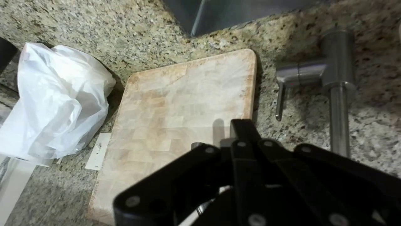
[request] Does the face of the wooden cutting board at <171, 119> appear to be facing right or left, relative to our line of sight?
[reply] Left.
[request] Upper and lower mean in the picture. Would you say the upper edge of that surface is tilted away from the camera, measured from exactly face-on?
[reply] Yes.
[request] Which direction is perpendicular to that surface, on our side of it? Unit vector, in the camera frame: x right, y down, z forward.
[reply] (-0.53, -0.38, -0.76)
